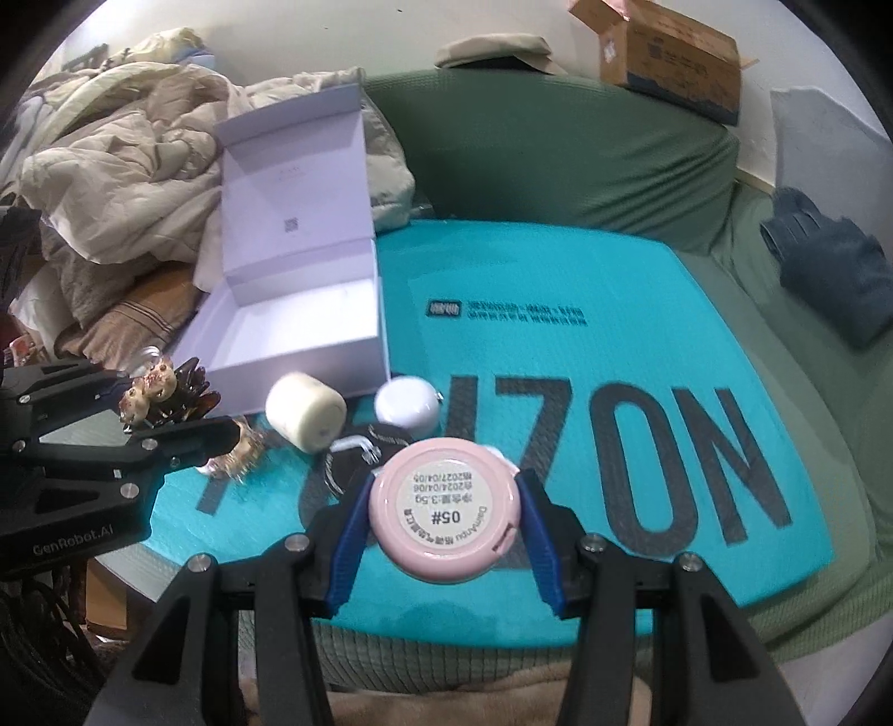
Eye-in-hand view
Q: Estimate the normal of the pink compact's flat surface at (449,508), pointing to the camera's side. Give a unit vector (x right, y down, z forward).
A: x=-0.01, y=-0.61, z=-0.79
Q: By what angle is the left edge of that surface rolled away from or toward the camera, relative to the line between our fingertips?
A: 1° away from the camera
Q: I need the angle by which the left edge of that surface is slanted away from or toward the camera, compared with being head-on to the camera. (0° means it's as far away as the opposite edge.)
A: 0°
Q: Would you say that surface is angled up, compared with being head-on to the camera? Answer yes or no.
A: Yes
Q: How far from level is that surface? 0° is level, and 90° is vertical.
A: 10°
